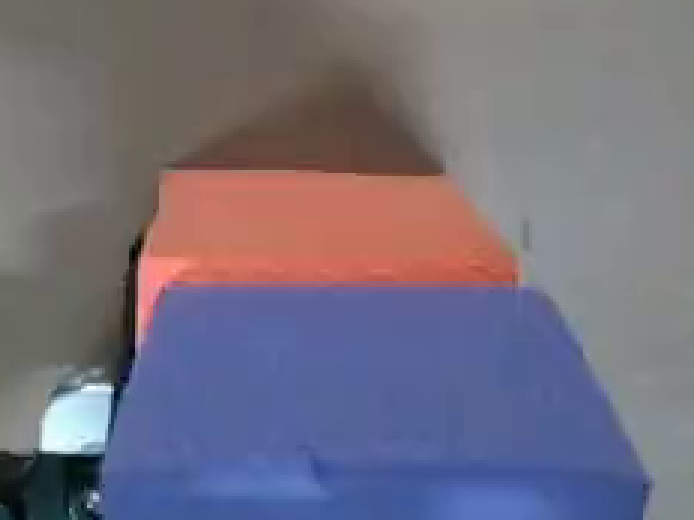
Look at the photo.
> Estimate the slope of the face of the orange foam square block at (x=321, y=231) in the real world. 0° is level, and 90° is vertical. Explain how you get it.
Normal (right, down, forward): x=0.05, y=-0.95, z=-0.31
Up: x=0.08, y=0.31, z=-0.95
Result: 89°.
